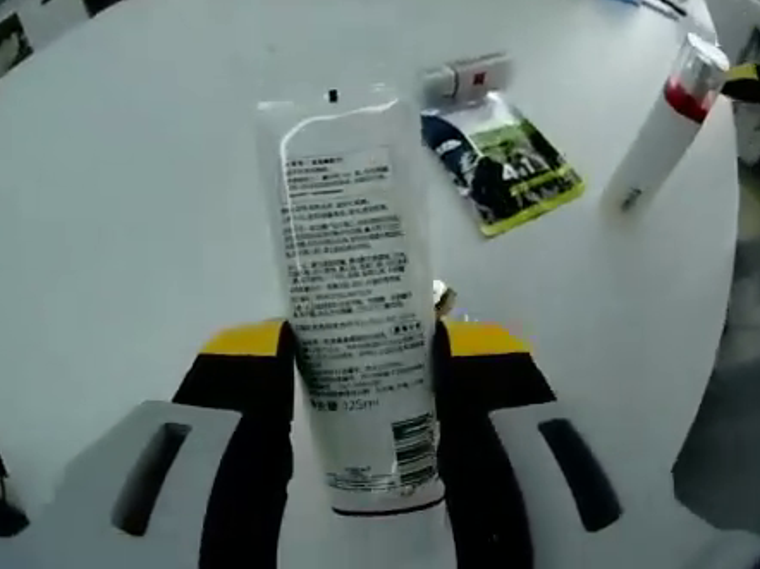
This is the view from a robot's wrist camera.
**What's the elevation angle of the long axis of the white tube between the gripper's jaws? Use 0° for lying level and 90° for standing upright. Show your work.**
Ends: upper (336, 81); lower (383, 515)
Axis, lower to upper (right, down, forward): x=-0.09, y=-0.96, z=-0.26
Up: x=0.03, y=-0.39, z=-0.92
Result: 38°.

